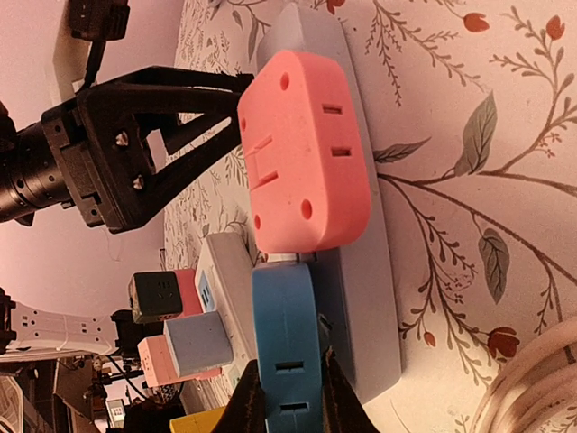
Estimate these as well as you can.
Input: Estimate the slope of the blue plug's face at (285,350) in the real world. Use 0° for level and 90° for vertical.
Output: 58 degrees
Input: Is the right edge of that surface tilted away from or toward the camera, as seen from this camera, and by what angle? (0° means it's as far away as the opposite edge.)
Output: 3 degrees toward
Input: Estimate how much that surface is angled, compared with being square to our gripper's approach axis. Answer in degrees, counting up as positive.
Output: 33
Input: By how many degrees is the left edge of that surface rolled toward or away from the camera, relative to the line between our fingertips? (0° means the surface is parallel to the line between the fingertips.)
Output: 1 degree away
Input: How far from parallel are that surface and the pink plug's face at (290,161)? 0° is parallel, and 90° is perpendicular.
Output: 59 degrees
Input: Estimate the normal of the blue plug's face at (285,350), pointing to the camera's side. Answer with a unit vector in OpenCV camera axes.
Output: (-0.03, -0.13, -0.99)
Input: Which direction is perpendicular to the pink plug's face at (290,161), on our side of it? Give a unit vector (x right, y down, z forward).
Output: (-0.86, 0.10, -0.50)
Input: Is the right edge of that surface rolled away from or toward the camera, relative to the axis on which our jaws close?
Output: toward
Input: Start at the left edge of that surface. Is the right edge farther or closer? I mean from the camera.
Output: closer
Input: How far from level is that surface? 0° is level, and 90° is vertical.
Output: 2 degrees
